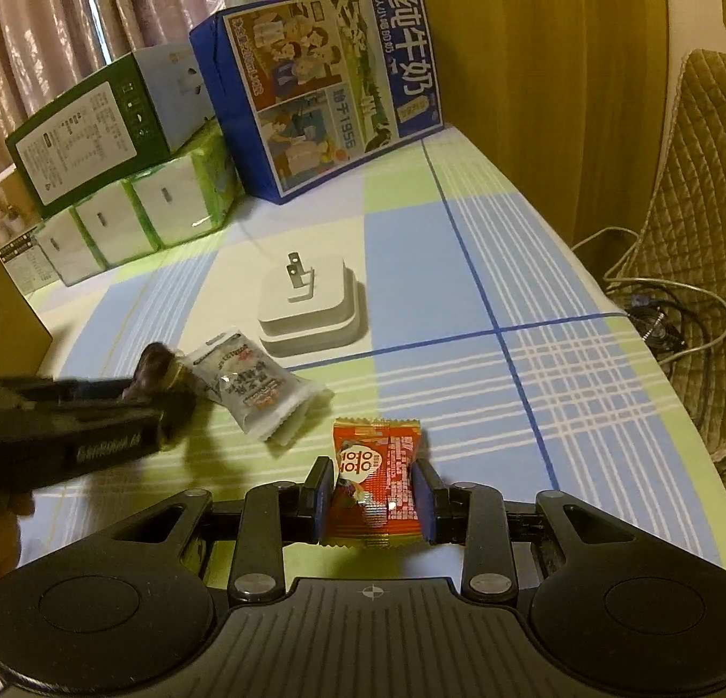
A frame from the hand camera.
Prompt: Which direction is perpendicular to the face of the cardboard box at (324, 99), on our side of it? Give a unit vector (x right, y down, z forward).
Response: (0.64, 0.45, -0.62)

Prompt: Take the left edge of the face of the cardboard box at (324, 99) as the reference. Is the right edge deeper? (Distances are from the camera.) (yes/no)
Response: Yes.

